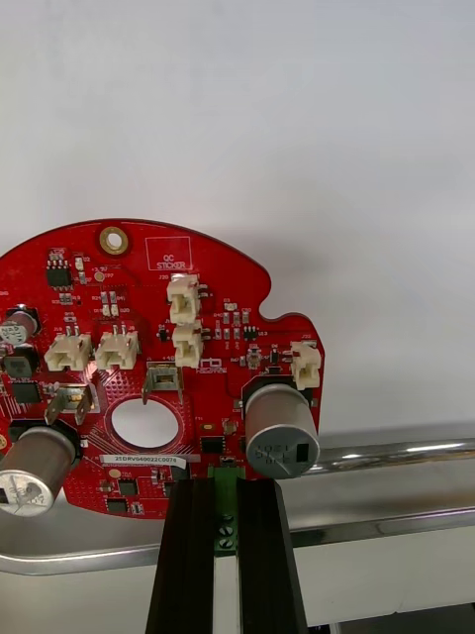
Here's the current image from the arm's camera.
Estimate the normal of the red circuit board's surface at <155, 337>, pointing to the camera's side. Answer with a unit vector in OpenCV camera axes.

(0.02, 0.42, -0.91)

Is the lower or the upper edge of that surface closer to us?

upper

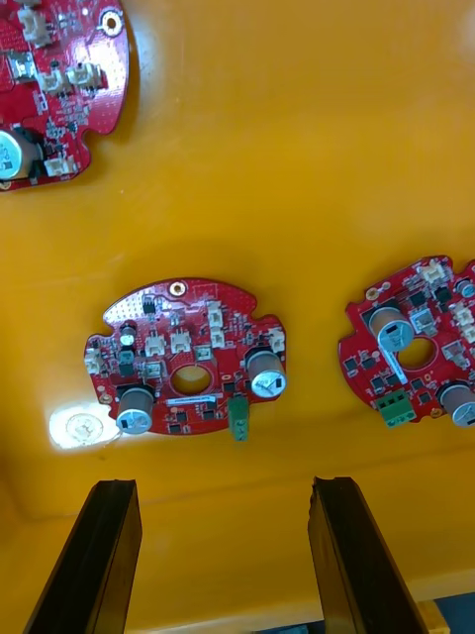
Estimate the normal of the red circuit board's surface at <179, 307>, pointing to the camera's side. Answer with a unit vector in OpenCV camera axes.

(0.14, 0.52, -0.84)

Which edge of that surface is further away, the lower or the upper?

lower

